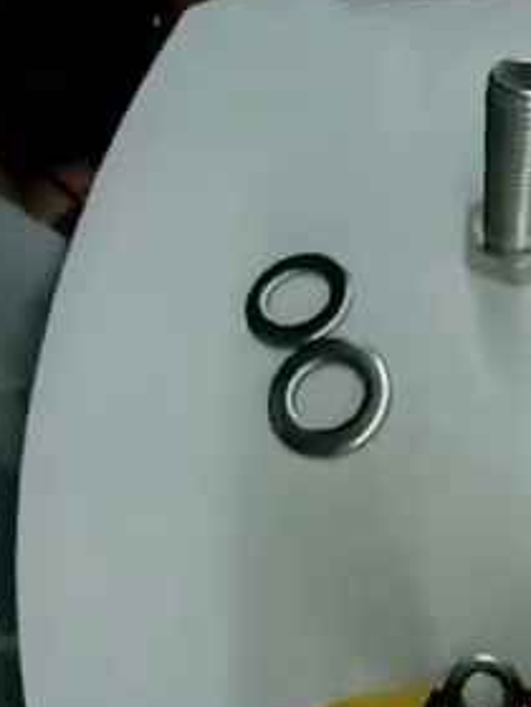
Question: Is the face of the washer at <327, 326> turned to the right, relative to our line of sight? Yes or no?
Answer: no

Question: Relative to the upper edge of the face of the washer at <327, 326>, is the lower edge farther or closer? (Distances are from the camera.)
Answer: closer

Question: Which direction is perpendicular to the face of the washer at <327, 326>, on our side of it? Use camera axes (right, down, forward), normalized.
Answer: (-0.35, -0.49, -0.80)

